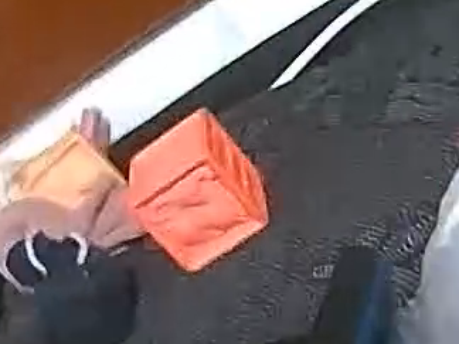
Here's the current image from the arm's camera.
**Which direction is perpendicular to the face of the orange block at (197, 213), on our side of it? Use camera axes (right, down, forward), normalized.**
(0.03, 0.45, -0.89)

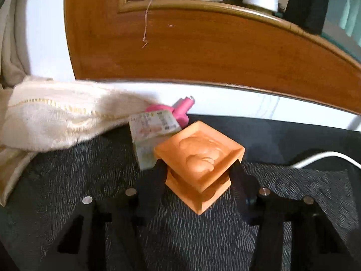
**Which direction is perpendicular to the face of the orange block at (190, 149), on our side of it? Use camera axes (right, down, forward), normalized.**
(0.01, -0.71, -0.71)

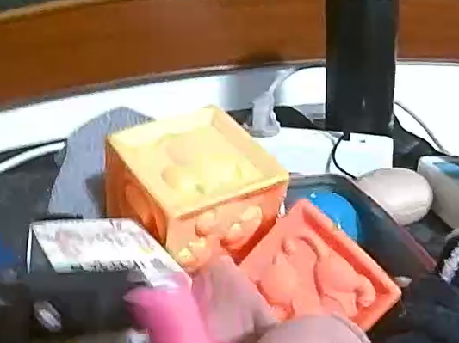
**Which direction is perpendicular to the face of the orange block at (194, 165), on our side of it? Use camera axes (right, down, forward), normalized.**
(0.12, -0.73, -0.67)

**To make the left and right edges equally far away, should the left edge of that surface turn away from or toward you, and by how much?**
Turn it away from me by 6 deg

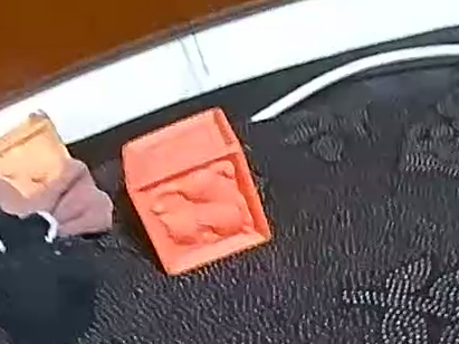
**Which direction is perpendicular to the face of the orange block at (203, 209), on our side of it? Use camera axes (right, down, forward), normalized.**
(0.15, 0.39, -0.91)

